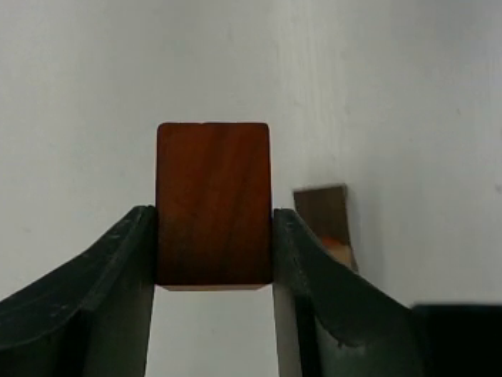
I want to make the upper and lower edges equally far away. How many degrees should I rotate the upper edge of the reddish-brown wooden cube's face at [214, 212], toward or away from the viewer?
Turn it 7° toward the viewer

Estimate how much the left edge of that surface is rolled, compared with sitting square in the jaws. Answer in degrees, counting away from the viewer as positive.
-1

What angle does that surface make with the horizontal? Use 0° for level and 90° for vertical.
21°

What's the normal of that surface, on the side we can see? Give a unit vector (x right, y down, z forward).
(0.06, -0.16, -0.99)

